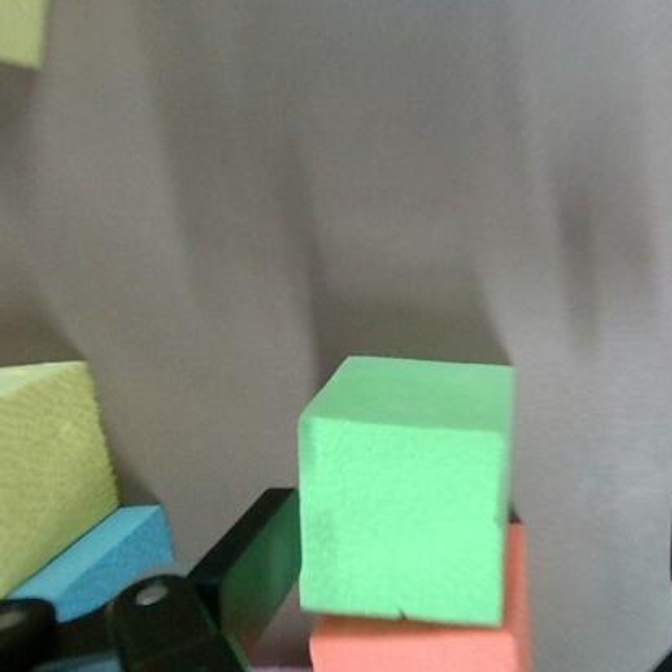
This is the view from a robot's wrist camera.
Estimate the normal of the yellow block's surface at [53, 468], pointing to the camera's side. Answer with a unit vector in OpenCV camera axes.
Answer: x=0.93, y=-0.08, z=-0.35
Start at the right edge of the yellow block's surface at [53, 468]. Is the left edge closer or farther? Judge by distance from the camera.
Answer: Closer.
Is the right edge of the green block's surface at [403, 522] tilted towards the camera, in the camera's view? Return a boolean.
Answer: True
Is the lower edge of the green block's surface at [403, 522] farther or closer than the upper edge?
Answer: Farther.
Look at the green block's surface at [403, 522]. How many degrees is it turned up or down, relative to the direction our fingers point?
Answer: Down by 5 degrees.
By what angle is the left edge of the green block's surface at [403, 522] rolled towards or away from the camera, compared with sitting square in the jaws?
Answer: Away by 2 degrees.
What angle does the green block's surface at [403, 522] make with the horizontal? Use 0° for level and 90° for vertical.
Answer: 1 degree.
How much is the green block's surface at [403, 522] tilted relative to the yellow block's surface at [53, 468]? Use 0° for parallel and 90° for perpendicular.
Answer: 90 degrees.
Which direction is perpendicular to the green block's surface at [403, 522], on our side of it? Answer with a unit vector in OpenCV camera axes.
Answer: x=-0.31, y=0.24, z=-0.92
